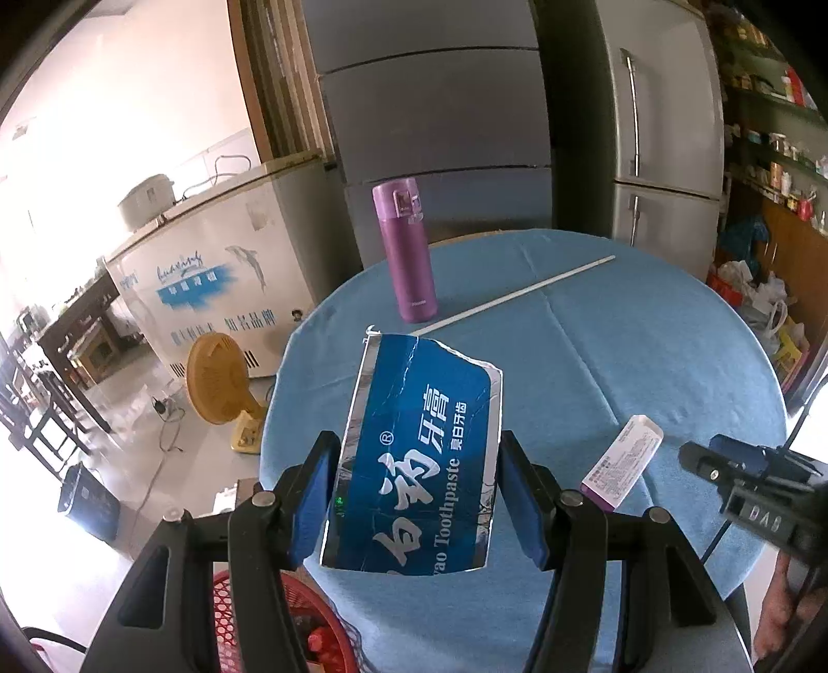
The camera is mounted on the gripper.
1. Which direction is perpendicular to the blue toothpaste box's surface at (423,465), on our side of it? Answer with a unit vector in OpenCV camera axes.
x=0.14, y=-0.44, z=-0.89
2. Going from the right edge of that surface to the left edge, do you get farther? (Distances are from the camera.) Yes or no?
no
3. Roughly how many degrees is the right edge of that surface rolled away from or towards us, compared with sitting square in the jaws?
7 degrees away
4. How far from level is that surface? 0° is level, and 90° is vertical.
31 degrees
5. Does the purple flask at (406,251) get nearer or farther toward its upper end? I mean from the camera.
nearer
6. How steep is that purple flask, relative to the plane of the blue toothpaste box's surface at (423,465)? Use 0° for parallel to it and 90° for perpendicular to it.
61 degrees
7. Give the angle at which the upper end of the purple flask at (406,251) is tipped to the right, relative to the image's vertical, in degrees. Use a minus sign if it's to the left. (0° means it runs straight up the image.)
-12
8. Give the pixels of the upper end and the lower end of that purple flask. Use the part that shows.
(391,180) and (421,321)
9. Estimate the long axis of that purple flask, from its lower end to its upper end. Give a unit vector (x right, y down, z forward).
x=-0.18, y=-0.76, z=-0.63
